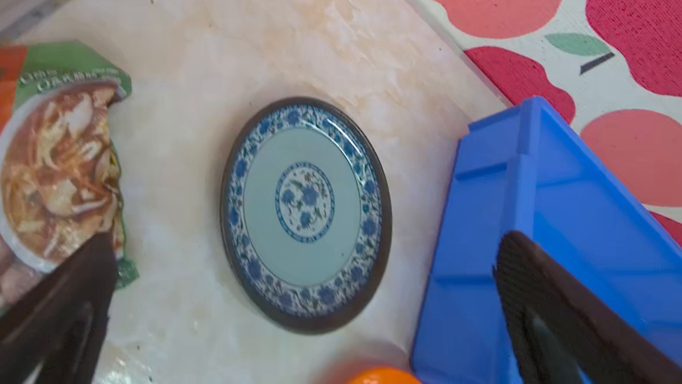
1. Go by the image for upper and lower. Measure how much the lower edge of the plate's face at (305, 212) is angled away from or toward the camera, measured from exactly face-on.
5° toward the camera
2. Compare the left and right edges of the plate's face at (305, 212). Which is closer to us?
the left edge
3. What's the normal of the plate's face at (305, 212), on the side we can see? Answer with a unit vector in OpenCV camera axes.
[0.60, -0.12, -0.80]
